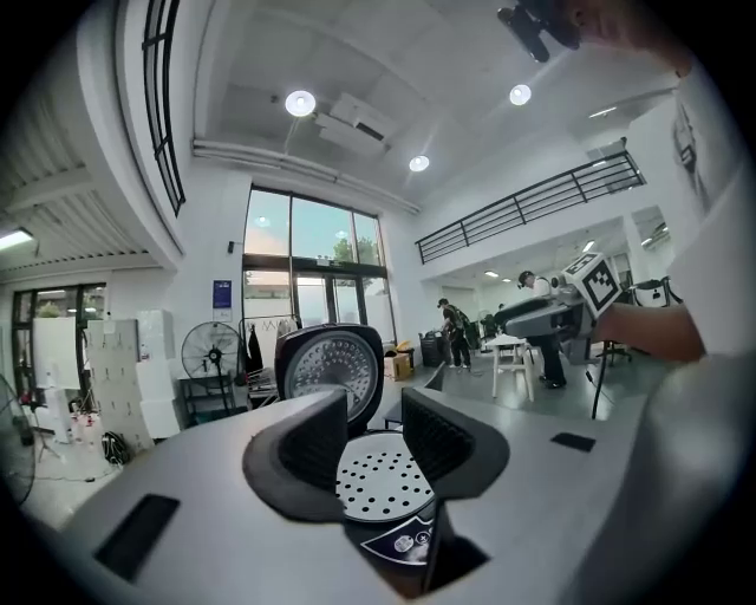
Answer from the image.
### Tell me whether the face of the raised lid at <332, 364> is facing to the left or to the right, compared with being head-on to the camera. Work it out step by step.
Normal (right, down, forward): [0.58, 0.03, -0.82]
Result: right

